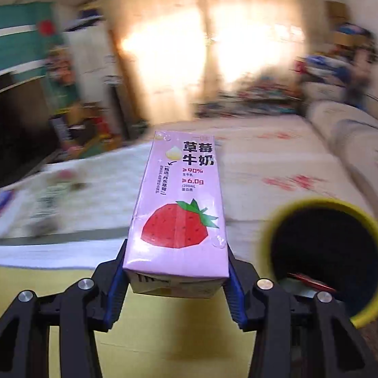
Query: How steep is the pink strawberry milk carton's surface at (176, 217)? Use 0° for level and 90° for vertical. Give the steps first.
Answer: Normal (right, down, forward): x=0.11, y=-0.65, z=-0.75
Up: x=-0.16, y=-0.80, z=-0.58
Result: 20°
